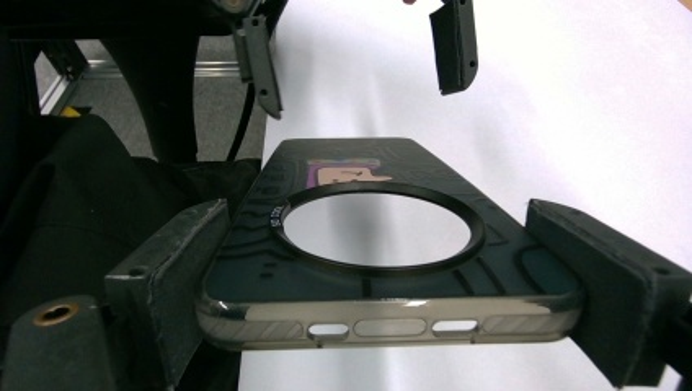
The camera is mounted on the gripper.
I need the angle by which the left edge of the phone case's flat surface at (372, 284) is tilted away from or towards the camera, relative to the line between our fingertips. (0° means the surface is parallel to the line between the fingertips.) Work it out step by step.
Normal (right, down, forward): x=0.01, y=-0.92, z=-0.38
Line between the fingertips: x=1.00, y=0.01, z=0.01
Result: 0 deg
